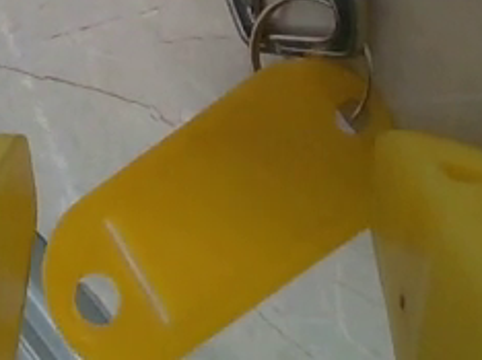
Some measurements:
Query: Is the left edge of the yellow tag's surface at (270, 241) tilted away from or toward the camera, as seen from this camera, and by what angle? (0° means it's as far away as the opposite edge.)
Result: Toward by 6°
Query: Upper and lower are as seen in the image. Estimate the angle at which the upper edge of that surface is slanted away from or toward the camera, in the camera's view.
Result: Toward by 5°
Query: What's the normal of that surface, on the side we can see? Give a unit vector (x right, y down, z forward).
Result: [0.07, 0.02, -1.00]
